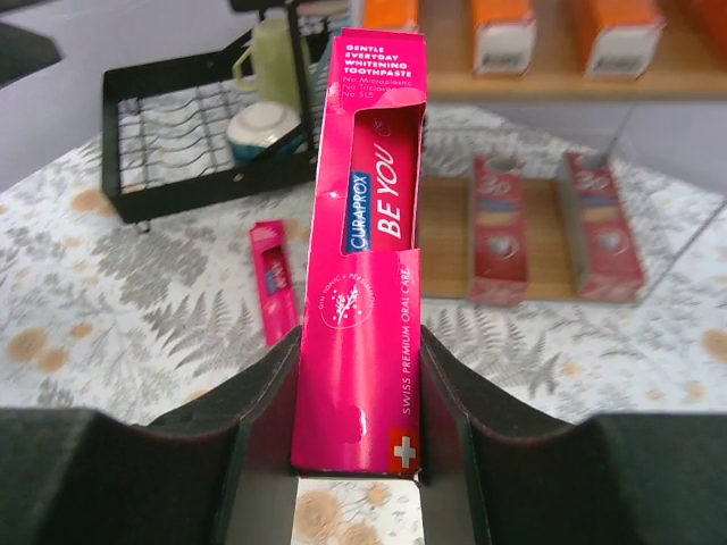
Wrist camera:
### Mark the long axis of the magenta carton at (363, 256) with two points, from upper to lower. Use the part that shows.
(371, 30) and (355, 473)

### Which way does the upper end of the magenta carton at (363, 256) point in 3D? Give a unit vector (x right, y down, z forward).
[0.03, -0.89, 0.46]

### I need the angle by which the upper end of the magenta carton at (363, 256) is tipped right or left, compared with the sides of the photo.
2 deg right

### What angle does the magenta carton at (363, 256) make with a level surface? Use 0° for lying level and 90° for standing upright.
9 deg

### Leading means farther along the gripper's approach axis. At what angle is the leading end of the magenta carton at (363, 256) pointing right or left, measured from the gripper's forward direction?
2 deg right

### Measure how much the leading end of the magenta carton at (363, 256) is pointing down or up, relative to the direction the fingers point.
13 deg up

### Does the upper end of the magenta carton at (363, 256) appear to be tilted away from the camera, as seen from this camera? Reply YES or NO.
YES

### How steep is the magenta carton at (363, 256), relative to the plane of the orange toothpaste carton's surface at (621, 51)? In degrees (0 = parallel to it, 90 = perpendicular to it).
76 deg

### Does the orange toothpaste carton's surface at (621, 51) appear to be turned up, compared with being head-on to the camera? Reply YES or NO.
NO

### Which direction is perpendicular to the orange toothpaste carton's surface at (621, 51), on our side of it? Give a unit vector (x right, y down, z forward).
[-0.19, 0.77, -0.61]

